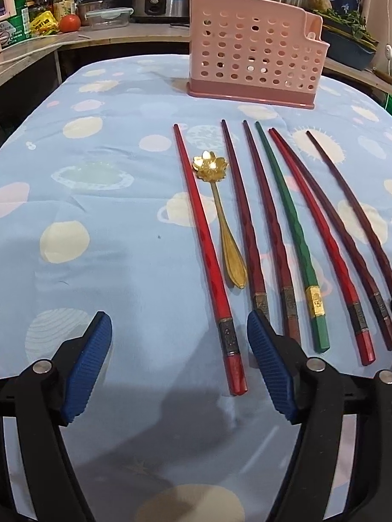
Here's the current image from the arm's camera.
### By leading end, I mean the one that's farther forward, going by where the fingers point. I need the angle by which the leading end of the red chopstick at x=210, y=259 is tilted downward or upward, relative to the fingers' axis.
39 degrees upward.

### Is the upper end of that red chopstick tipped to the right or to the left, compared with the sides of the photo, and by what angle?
14 degrees to the left.

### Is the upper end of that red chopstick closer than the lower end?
No.

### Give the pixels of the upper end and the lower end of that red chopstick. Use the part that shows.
x=175, y=124 and x=240, y=395

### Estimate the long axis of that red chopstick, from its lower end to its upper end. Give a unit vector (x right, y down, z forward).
[-0.17, -0.84, 0.51]

